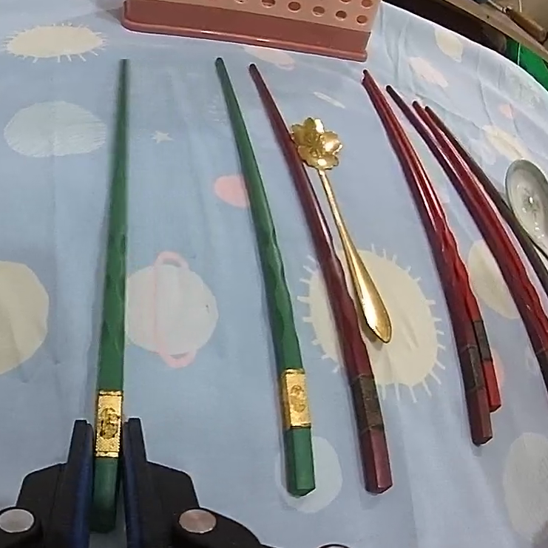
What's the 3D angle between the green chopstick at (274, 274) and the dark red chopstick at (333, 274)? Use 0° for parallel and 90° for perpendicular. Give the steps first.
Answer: Ends: lower (303, 495); upper (217, 58)
Axis, upper to lower (right, down, forward): x=0.16, y=0.81, z=-0.57
Other ends: upper (249, 65); lower (380, 493)
Other axis, lower to upper: x=-0.19, y=-0.81, z=0.55
Result: 2°
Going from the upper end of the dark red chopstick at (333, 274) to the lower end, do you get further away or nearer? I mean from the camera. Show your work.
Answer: Ends: lower (380, 493); upper (249, 65)
Axis, upper to lower (right, down, forward): x=0.19, y=0.81, z=-0.55
Result: nearer
